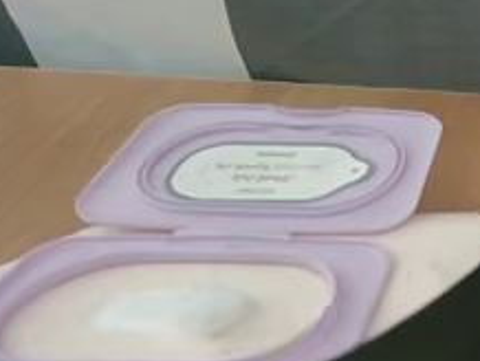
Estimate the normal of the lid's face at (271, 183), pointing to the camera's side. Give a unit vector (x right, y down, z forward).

[-0.19, -0.79, -0.58]

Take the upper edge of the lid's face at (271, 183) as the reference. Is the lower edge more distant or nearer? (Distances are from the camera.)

Nearer.

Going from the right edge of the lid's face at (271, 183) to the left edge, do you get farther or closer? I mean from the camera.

Farther.

